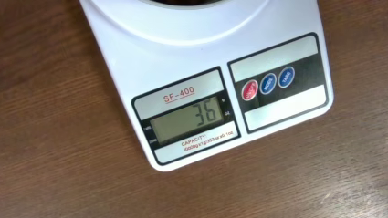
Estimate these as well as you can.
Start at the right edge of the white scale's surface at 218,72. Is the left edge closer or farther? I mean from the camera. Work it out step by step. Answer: Normal (right, down, forward): x=0.10, y=0.17, z=-0.98
Result: Closer.
